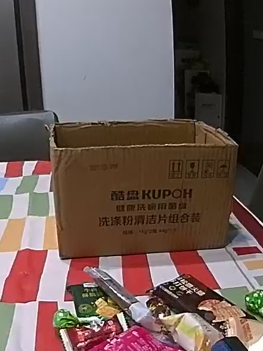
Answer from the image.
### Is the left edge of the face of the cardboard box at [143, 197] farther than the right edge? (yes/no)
no

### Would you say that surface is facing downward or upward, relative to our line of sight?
down

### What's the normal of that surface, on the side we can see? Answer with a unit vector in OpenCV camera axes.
(0.17, 0.36, -0.92)

